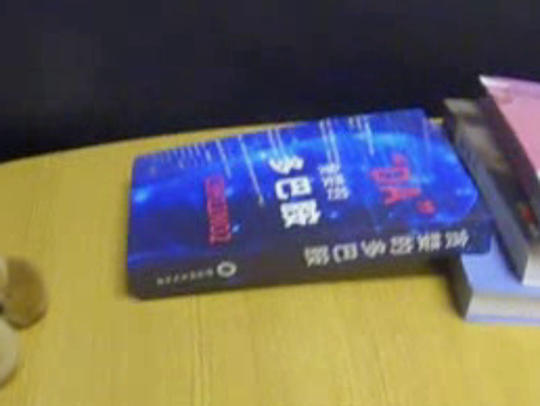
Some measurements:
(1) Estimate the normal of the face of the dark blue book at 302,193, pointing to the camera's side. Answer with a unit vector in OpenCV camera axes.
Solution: x=-0.21, y=-0.77, z=-0.60
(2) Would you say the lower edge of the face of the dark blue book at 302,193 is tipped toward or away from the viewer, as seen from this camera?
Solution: toward
